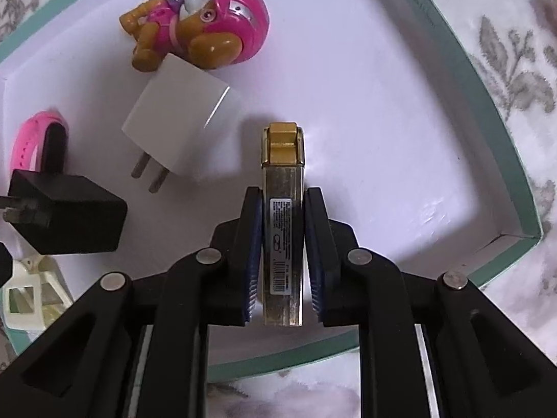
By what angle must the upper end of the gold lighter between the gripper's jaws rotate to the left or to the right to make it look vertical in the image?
turn it to the right by 1 degree
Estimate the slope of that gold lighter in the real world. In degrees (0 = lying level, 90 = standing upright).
4 degrees
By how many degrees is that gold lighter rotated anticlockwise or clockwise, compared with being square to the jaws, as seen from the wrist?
anticlockwise by 2 degrees
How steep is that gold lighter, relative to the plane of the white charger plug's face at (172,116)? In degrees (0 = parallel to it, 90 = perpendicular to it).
2 degrees
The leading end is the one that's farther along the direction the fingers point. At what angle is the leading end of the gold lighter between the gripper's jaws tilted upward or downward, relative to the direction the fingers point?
upward by 63 degrees
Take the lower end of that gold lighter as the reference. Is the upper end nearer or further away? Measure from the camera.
nearer
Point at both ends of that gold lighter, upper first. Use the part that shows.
(280,122) and (284,326)
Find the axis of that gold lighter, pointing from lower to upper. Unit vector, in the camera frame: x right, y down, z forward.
x=-0.02, y=-1.00, z=-0.09
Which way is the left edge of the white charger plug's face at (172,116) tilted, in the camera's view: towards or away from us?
away from us
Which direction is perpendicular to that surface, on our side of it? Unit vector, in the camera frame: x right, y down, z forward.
x=-0.14, y=0.05, z=-0.99
